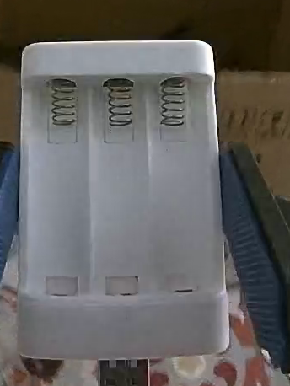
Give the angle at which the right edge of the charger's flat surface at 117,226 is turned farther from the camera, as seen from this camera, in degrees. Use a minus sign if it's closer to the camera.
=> 0
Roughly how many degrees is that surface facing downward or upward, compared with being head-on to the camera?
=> 1 degree up
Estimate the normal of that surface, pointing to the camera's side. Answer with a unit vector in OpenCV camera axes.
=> x=0.06, y=-0.07, z=-1.00
